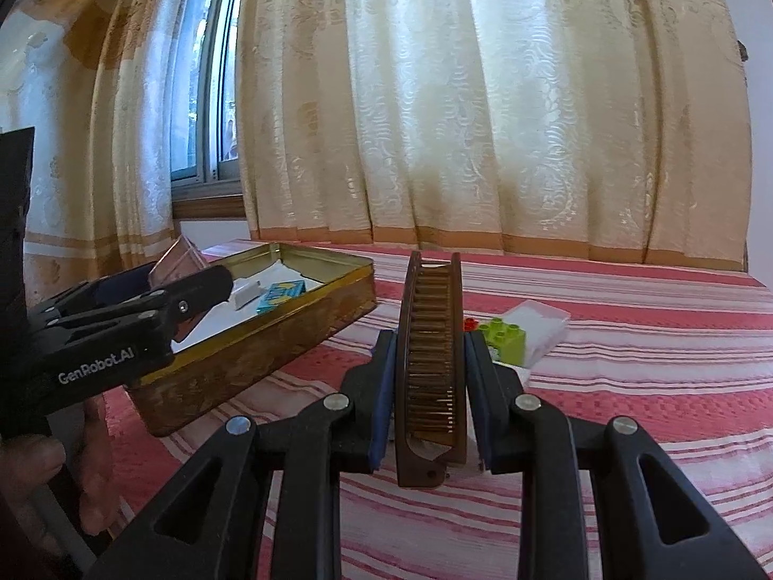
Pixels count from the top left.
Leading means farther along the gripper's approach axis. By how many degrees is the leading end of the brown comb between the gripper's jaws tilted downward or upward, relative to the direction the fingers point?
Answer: Up by 29 degrees.
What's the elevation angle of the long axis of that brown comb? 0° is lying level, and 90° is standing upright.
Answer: 27 degrees.
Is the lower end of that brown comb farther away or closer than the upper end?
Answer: Closer.
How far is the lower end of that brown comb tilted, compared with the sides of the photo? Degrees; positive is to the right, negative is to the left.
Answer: -2
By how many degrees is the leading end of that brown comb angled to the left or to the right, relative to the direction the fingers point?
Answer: Right by 2 degrees.
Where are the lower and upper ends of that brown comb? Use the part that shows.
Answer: (428, 488) and (435, 252)
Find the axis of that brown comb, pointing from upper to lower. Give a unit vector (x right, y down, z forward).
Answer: (-0.12, 0.76, -0.64)
